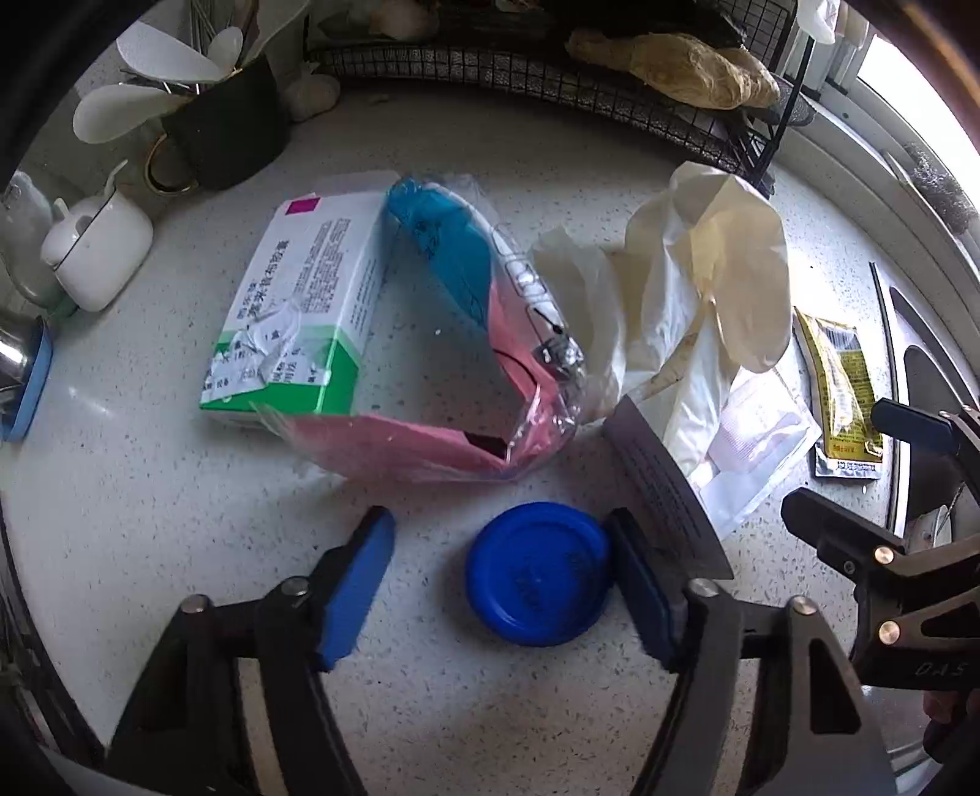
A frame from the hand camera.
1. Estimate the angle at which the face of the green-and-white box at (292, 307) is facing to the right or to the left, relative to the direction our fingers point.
Right by 3 degrees.
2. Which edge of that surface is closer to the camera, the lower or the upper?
Lower.
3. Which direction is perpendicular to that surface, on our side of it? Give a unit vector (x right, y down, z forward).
[0.05, -0.37, -0.93]
